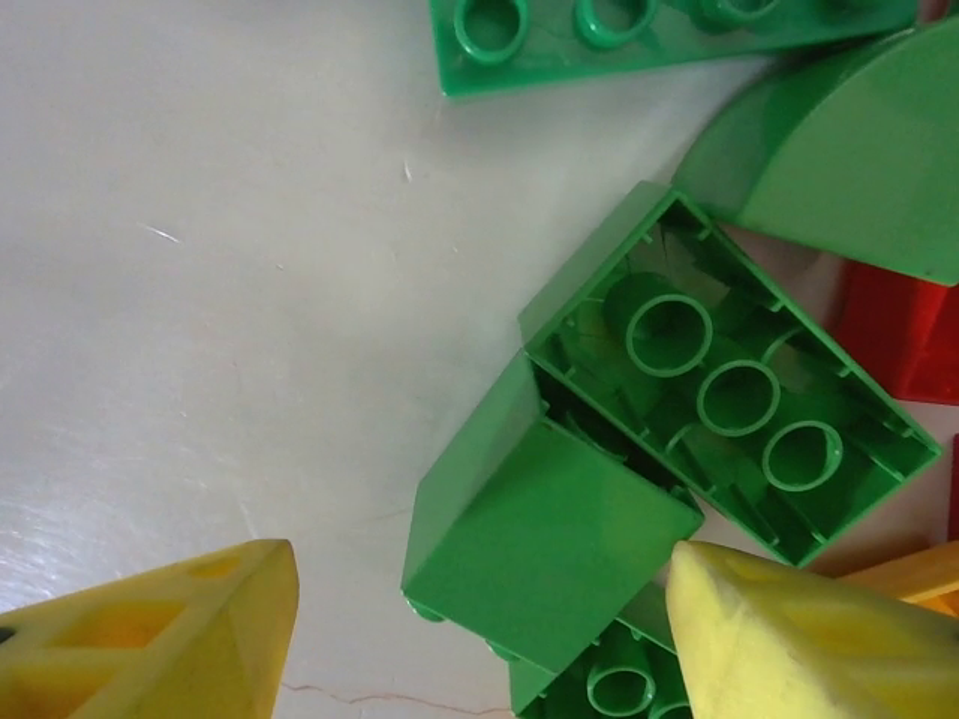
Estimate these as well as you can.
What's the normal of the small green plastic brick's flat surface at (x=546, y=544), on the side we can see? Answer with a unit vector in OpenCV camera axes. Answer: x=0.02, y=0.32, z=-0.95
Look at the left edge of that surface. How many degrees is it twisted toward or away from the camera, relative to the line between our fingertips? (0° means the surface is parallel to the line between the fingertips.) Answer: 1 degree toward the camera
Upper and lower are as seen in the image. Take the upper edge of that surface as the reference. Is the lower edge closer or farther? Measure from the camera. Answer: farther
